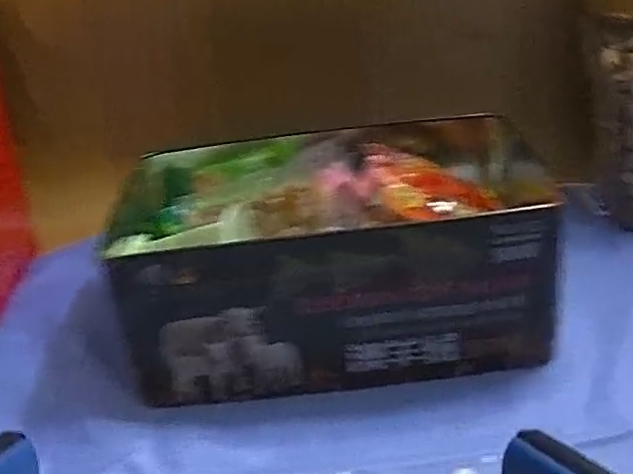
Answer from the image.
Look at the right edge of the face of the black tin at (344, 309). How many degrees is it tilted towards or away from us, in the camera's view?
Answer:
5° away from us
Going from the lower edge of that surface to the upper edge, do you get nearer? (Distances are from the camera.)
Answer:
yes
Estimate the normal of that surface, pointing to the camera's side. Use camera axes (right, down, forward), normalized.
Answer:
(0.04, 0.46, -0.89)
